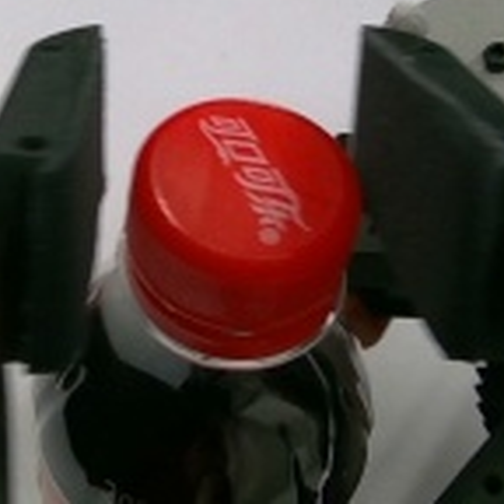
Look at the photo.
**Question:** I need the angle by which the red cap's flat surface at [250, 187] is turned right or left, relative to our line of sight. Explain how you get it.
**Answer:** Normal (right, down, forward): (0.17, -0.50, -0.85)
Result: Right by 12°.

